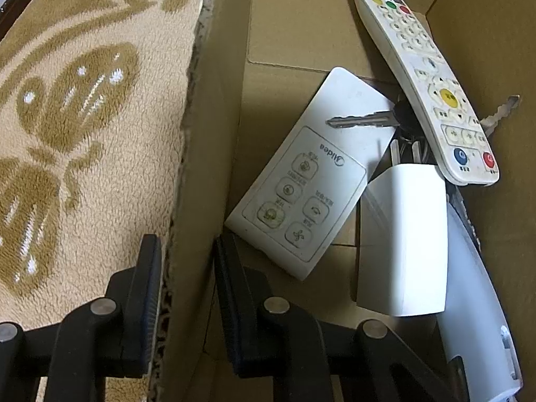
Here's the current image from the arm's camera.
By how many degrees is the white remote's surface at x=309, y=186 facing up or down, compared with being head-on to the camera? 11° up.
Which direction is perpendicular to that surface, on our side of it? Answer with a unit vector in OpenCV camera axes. x=0.08, y=-0.15, z=-0.99
